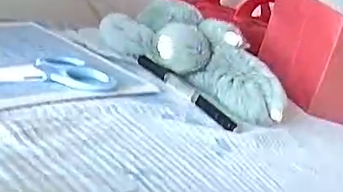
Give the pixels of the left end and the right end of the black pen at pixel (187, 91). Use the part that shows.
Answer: (137, 55) and (235, 130)
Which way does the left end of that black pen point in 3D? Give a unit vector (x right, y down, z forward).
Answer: x=-0.62, y=-0.48, z=0.62
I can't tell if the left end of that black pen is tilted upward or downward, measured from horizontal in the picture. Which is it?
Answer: up
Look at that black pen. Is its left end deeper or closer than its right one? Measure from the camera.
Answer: deeper
